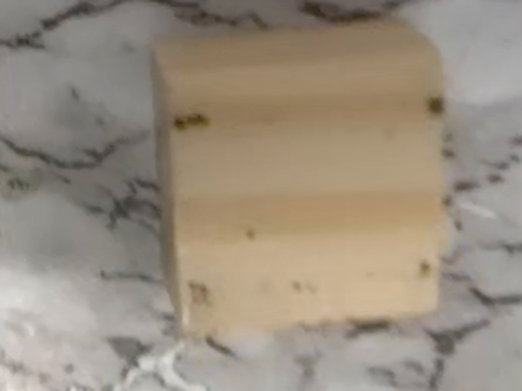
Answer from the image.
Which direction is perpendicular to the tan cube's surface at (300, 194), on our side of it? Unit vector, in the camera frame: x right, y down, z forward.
(0.21, 0.37, -0.90)
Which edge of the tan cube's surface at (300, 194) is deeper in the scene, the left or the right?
Right.
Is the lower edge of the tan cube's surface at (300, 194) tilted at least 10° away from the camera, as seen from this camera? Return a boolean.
True
